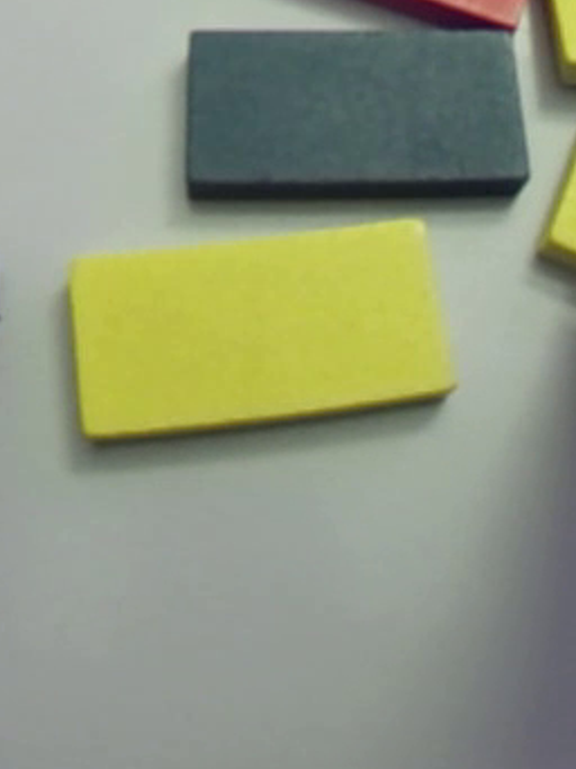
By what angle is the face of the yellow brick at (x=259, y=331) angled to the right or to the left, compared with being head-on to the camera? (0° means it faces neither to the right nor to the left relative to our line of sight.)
2 degrees right
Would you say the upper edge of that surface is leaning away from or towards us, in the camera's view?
Away
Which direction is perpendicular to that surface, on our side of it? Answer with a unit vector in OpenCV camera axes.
(0.06, -0.16, -0.99)
